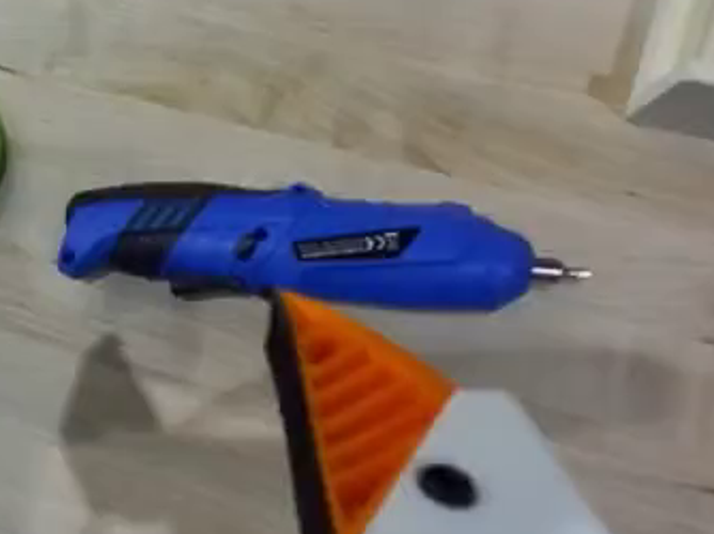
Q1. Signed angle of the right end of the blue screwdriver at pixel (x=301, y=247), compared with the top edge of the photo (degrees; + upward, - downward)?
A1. -5

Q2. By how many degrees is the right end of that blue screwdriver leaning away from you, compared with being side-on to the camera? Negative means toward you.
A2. 1

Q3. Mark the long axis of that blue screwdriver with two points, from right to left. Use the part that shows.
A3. (x=591, y=274) and (x=61, y=226)

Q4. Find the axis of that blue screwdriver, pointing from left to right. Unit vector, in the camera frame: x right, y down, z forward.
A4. [0.99, 0.10, 0.09]

